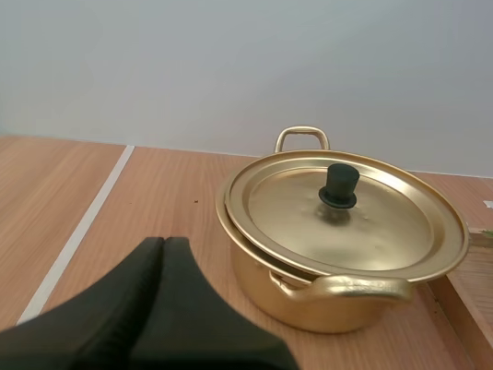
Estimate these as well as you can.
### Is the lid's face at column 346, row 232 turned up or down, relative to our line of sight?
up

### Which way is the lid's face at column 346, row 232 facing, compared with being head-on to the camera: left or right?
right

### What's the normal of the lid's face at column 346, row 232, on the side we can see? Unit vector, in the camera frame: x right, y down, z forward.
[0.08, -0.86, -0.51]

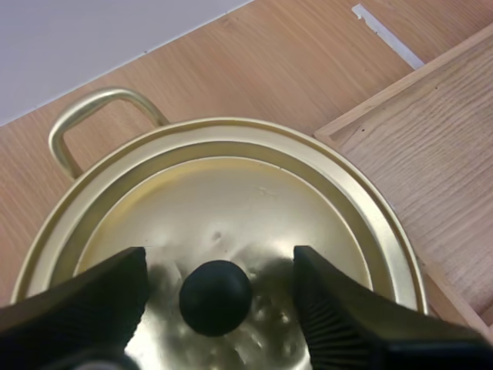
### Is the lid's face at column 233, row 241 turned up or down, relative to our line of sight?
up

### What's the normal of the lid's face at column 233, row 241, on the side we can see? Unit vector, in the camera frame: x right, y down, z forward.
[-0.02, -0.37, -0.93]

